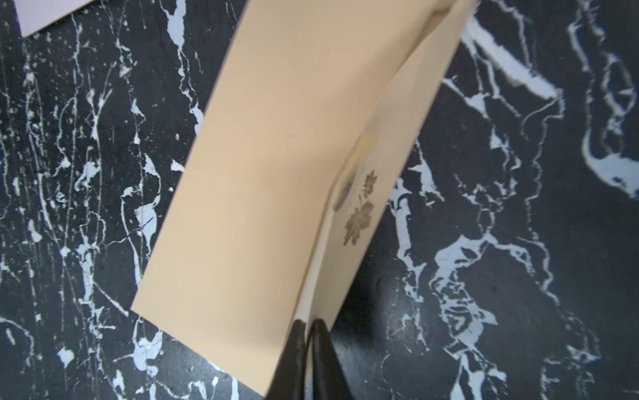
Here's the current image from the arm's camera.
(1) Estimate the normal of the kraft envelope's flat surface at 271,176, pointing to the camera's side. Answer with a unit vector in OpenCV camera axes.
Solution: x=-0.11, y=0.00, z=-0.99
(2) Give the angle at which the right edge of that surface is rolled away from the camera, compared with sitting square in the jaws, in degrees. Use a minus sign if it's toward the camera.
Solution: -8
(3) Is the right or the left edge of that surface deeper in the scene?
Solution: Left
